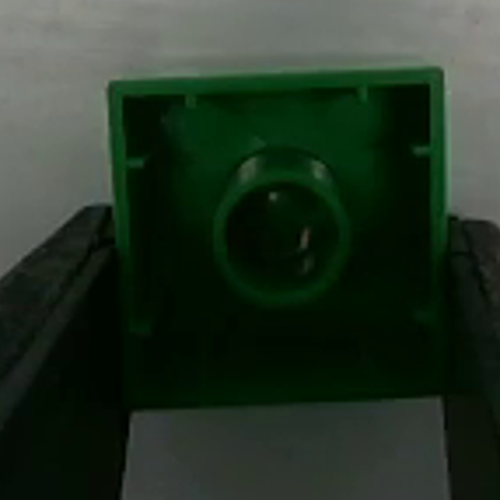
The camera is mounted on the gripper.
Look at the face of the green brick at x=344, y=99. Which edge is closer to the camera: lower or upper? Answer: the upper edge
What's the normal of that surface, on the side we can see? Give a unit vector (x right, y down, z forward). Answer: x=-0.04, y=0.25, z=-0.97
